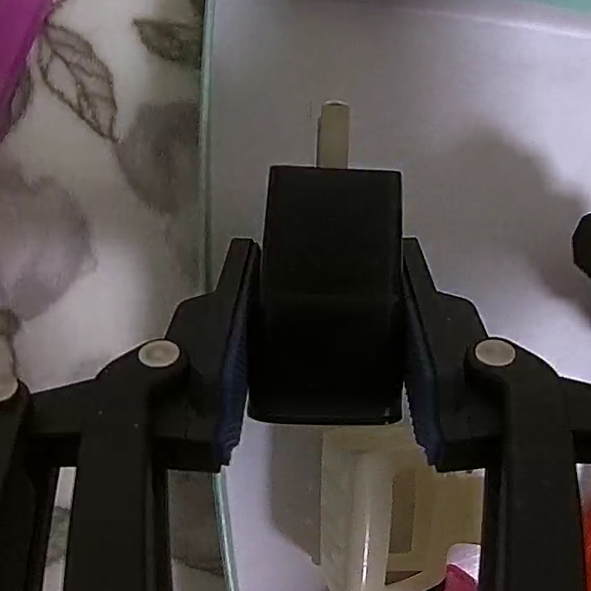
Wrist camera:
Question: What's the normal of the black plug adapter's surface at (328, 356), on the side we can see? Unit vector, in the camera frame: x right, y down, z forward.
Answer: [-0.03, 0.28, -0.96]

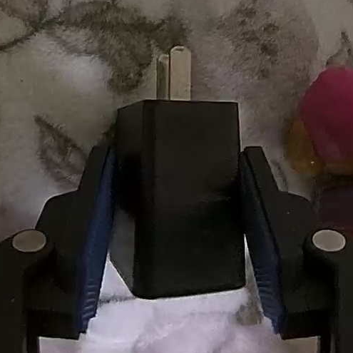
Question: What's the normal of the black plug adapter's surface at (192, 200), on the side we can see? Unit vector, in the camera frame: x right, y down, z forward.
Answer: [0.34, 0.01, -0.94]

